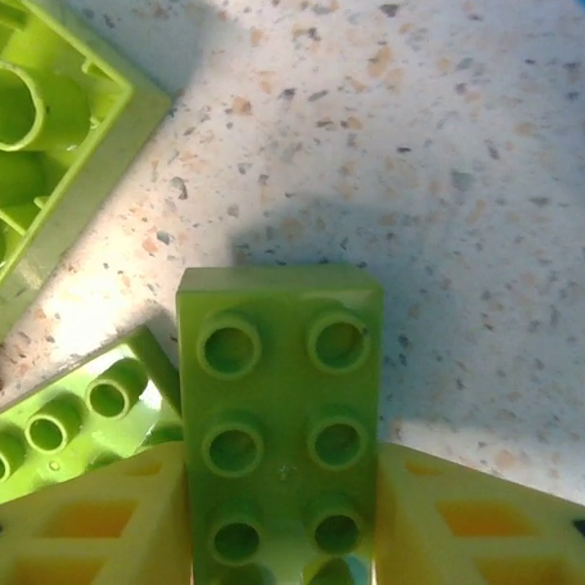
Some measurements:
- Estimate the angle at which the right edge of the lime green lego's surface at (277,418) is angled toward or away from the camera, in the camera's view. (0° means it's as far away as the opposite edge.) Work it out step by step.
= Normal (right, down, forward): [0.07, 0.22, -0.97]
Result: 3° away from the camera
